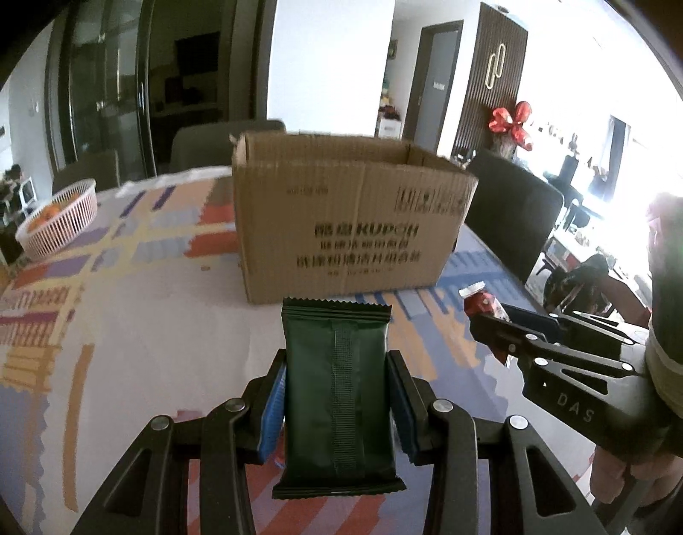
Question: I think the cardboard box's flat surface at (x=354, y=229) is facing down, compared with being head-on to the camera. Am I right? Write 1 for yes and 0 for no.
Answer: 1

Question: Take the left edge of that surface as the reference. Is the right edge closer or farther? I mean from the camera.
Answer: Farther

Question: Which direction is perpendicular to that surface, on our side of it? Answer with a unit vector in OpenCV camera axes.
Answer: [0.24, 0.64, -0.73]

